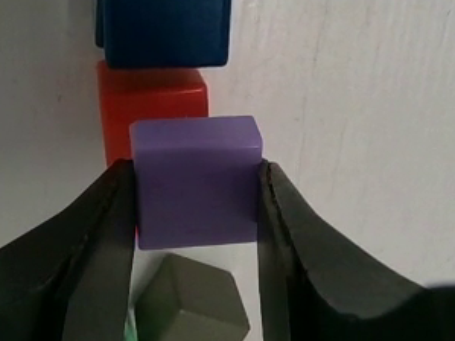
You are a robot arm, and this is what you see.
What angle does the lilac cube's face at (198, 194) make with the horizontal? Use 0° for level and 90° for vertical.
1 degree
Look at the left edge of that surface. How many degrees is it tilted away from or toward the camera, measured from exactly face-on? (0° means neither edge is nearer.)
10 degrees toward the camera
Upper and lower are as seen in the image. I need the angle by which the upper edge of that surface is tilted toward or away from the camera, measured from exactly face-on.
32 degrees toward the camera
